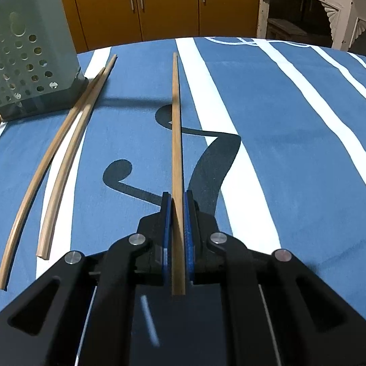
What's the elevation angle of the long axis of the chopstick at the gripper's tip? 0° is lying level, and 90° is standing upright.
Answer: 3°
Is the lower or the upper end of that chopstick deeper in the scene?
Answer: Upper
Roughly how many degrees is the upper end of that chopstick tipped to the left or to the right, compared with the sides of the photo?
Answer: Left by 1°
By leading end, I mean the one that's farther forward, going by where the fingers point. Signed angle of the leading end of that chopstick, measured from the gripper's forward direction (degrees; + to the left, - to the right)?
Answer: 1
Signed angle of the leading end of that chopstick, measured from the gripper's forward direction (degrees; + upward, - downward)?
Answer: 32
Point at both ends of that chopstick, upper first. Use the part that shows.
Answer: (175,52) and (180,295)
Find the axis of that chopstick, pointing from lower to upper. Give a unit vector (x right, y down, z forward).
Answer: [-0.03, -0.84, 0.54]
